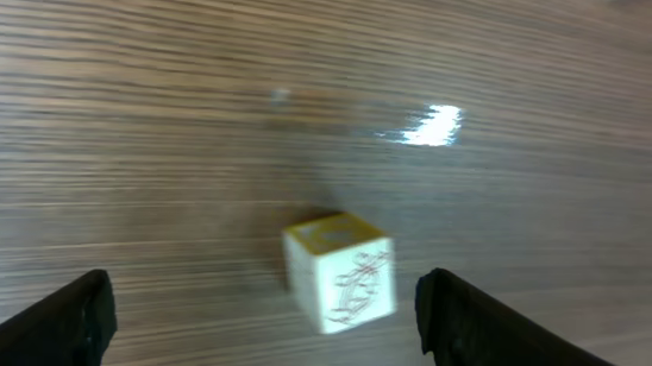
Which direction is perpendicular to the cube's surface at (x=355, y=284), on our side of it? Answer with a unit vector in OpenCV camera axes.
x=0.43, y=0.23, z=-0.87
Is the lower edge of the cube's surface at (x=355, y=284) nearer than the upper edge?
No
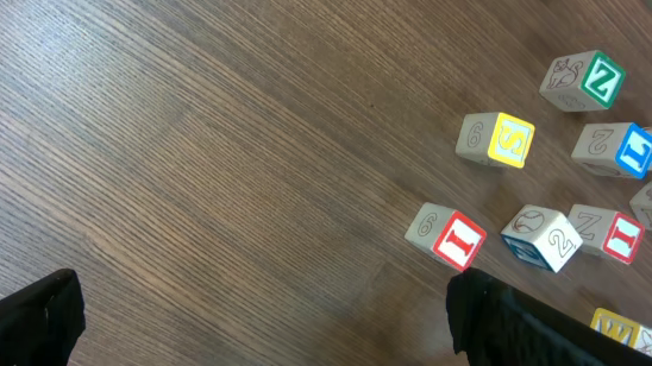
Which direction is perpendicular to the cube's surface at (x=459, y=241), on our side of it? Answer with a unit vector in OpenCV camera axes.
x=0.34, y=0.09, z=-0.94
